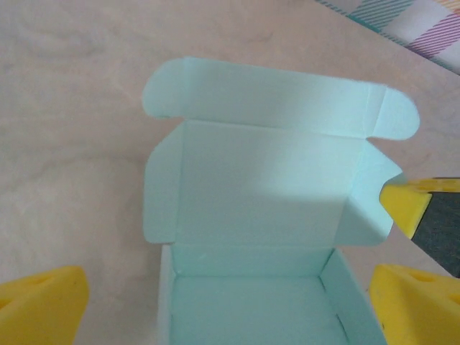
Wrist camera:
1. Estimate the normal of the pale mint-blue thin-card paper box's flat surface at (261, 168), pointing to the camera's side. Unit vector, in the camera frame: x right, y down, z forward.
x=0.19, y=0.42, z=-0.89
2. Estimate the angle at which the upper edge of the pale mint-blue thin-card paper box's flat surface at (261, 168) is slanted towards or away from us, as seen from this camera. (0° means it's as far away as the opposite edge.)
25 deg towards us
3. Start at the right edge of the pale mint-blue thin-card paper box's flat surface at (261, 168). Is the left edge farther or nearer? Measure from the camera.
Nearer
